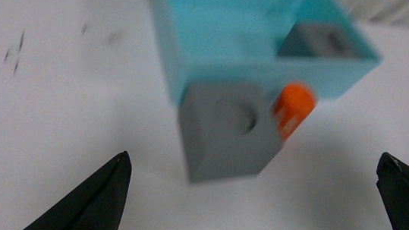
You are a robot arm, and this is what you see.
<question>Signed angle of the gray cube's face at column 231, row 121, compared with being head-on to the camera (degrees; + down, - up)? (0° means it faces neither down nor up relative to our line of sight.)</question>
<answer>-34</answer>
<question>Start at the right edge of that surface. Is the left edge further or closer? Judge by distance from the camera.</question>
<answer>closer</answer>
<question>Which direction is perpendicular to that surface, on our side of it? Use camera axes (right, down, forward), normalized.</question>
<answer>(0.20, -0.56, -0.81)</answer>
